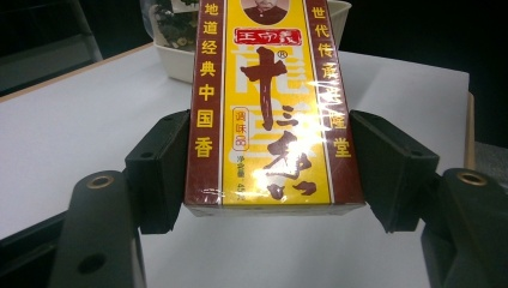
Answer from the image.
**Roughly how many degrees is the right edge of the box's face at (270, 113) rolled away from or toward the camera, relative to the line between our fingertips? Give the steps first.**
Normal (right, down, forward): [0.05, -0.39, -0.92]
Line between the fingertips: [1.00, 0.00, 0.00]
Result: Away from the camera by 3°.

